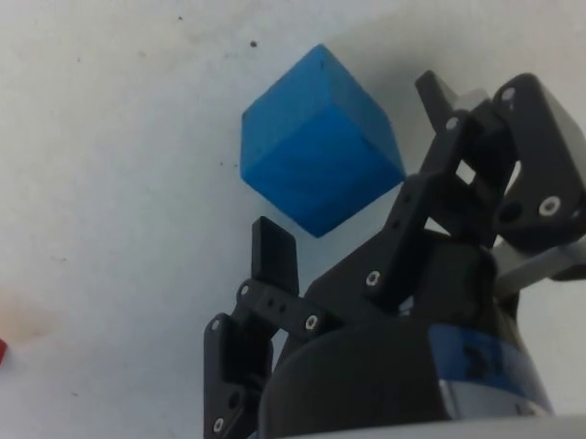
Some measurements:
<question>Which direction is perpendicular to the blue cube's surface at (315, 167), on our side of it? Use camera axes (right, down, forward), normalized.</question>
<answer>(0.00, 0.67, -0.74)</answer>
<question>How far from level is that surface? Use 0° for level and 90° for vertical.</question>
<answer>3°</answer>
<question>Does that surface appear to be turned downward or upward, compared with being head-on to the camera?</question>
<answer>down</answer>
